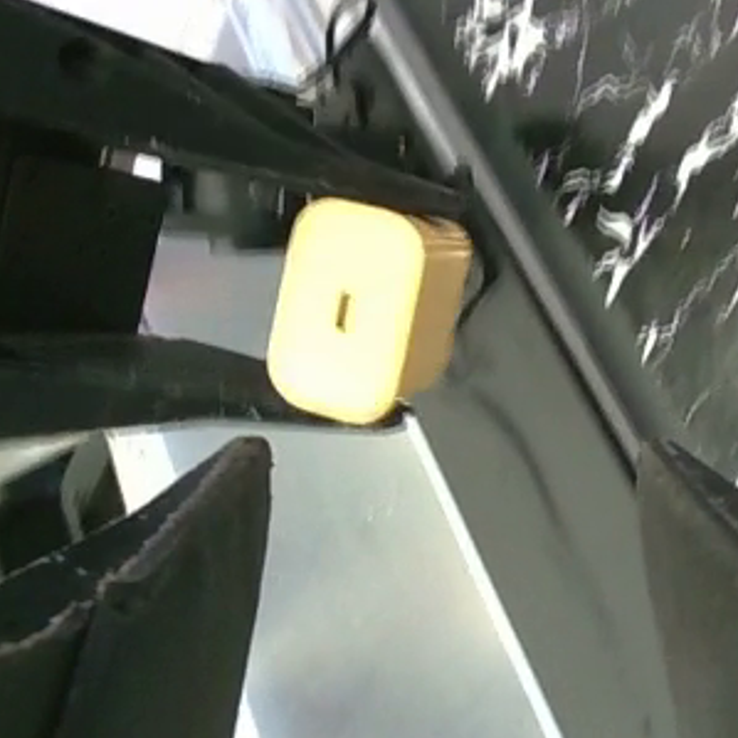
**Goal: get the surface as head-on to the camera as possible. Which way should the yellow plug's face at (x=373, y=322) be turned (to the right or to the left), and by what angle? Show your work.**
Normal (right, down, forward): x=-0.30, y=0.10, z=-0.95
Result: turn it 17° right

